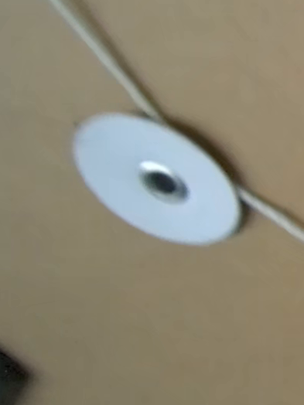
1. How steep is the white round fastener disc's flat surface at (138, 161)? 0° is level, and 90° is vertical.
68 degrees
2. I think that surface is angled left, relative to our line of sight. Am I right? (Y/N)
Y
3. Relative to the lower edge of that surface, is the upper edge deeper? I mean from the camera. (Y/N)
N
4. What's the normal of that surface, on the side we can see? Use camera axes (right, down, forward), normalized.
[-0.63, 0.58, -0.52]
